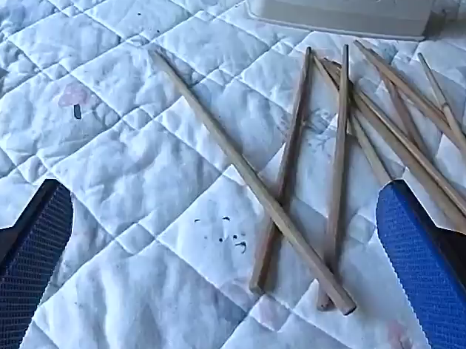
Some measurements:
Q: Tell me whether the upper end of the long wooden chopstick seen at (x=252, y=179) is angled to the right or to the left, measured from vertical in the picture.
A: Left
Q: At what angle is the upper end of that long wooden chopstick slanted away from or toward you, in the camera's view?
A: Away by 40 deg
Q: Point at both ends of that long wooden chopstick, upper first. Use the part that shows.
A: (x=152, y=45) and (x=353, y=310)
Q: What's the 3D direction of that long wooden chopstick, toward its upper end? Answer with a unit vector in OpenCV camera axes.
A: [-0.47, -0.66, 0.59]
